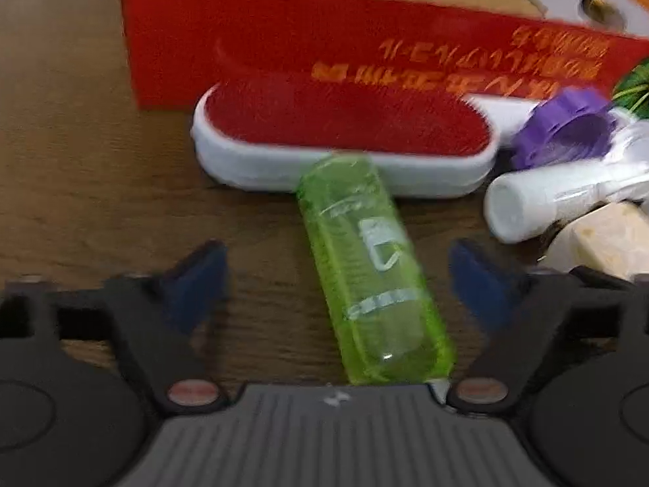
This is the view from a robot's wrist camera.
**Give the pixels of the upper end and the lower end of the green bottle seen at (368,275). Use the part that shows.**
(327,157) and (410,392)

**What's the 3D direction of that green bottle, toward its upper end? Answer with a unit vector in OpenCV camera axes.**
(-0.24, -0.81, 0.54)

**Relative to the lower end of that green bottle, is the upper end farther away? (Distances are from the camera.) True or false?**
true

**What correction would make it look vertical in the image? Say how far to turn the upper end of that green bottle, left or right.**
turn it right by 19 degrees

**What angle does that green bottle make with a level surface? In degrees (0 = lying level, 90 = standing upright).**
3 degrees

